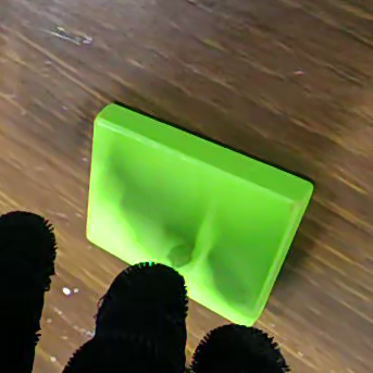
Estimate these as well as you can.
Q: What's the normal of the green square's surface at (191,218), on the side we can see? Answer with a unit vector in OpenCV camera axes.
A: [-0.46, 0.59, -0.67]
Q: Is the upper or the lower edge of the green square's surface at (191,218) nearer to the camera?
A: upper
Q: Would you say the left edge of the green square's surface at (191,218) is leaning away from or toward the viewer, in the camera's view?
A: away
